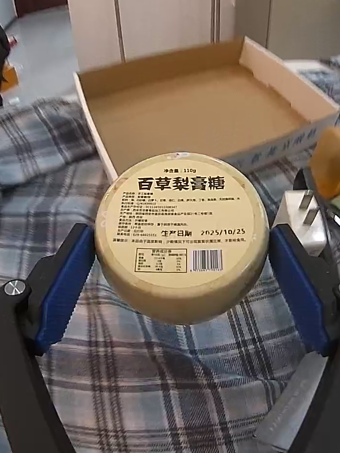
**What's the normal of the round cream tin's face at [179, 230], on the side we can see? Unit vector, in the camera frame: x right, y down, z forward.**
[-0.07, -0.44, -0.90]

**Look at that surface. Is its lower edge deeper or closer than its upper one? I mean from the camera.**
Closer.

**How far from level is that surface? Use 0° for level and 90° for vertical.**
8°.

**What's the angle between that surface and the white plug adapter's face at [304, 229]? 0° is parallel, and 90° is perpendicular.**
8°.

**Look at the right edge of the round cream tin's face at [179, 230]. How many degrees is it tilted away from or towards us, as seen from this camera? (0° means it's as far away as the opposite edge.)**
3° towards.

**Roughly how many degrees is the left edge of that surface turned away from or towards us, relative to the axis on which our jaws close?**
3° away.

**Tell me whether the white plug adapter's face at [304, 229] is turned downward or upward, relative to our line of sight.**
Up.

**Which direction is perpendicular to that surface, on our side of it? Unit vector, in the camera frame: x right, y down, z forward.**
[-0.02, -0.55, -0.83]

